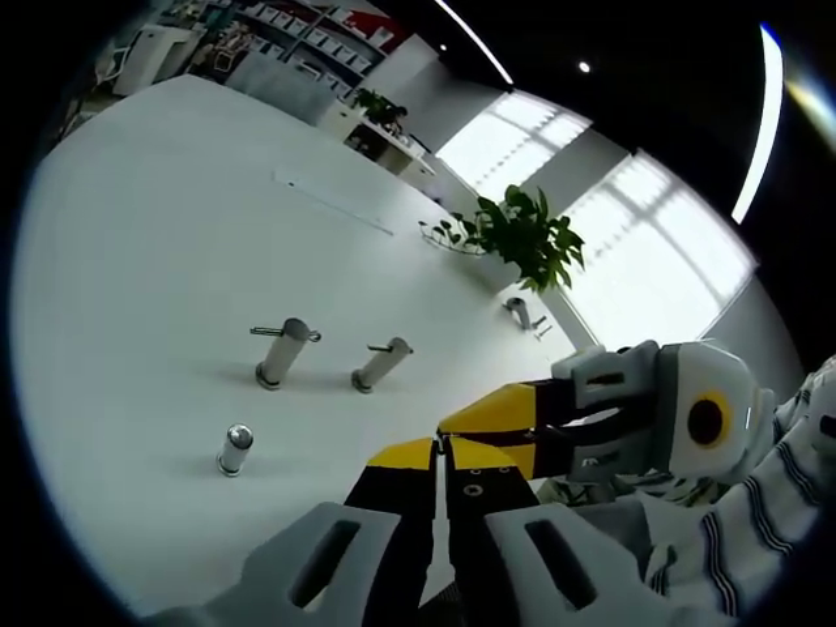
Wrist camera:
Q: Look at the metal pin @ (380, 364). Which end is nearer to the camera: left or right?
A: Right
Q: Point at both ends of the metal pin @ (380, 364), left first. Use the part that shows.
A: (355, 388) and (405, 341)
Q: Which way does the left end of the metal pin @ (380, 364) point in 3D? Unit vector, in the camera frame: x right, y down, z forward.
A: x=-0.65, y=0.62, z=0.44
